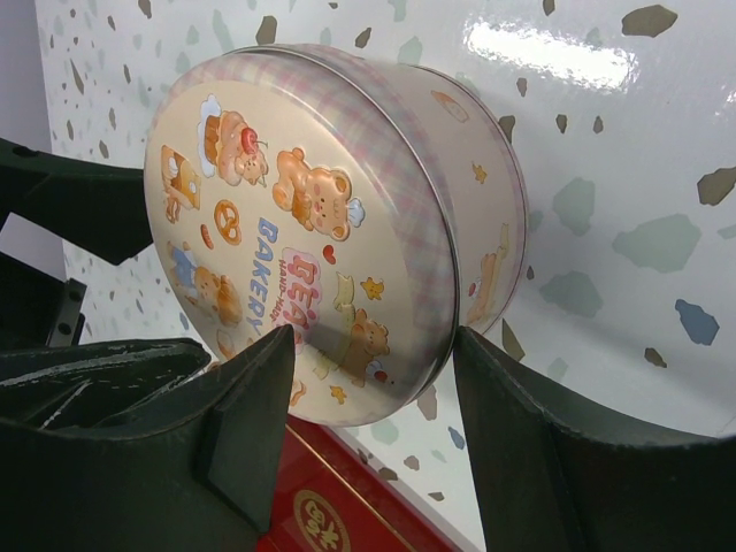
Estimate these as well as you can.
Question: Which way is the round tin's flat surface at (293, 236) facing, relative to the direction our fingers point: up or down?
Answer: Up

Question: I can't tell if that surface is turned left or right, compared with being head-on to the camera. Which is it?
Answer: Left

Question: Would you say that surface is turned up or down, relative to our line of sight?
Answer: Down

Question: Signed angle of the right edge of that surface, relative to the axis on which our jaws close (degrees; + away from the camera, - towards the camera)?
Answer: -33

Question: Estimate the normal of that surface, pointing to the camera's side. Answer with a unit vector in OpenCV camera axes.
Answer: [-0.57, 0.38, -0.73]

